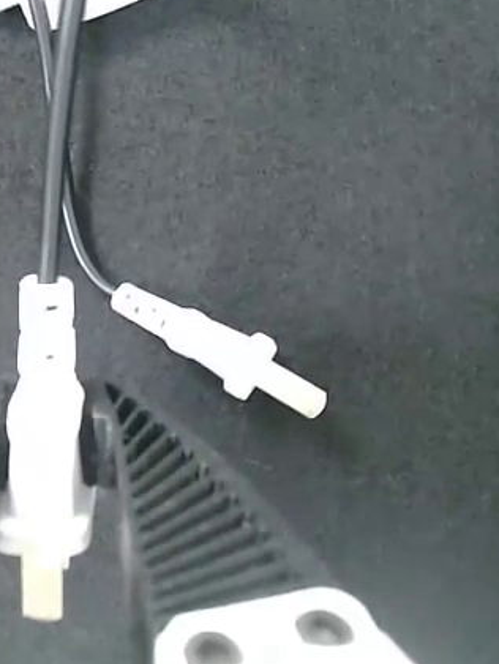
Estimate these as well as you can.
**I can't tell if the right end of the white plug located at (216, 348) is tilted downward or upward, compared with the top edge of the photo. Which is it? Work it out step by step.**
Ends: right (324, 407); left (114, 292)
Result: down

